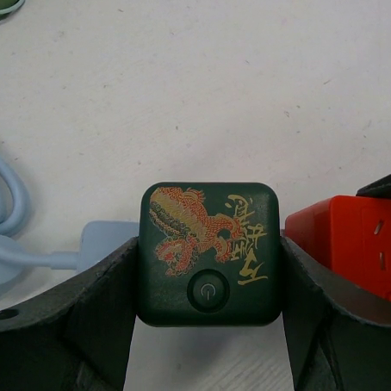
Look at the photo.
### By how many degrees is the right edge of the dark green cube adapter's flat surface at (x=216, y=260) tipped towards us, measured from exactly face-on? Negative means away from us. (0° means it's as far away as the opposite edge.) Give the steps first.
Normal (right, down, forward): x=-0.07, y=-0.25, z=-0.97
Result: 1

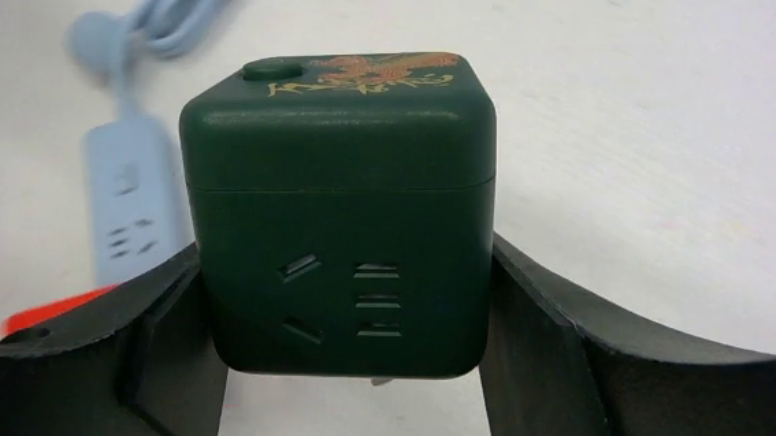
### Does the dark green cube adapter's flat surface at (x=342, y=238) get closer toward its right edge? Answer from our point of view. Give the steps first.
Normal (right, down, forward): x=-0.07, y=0.43, z=-0.90
Result: Yes

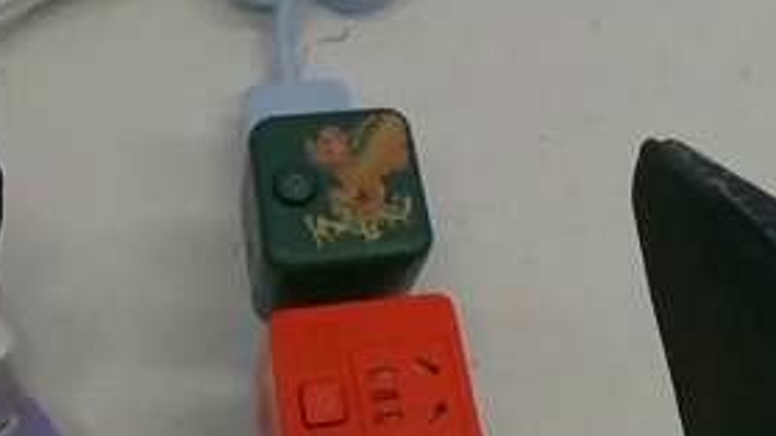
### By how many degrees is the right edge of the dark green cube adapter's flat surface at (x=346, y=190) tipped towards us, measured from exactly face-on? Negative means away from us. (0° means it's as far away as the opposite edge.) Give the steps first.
Normal (right, down, forward): x=0.15, y=-0.39, z=-0.91
Result: -8

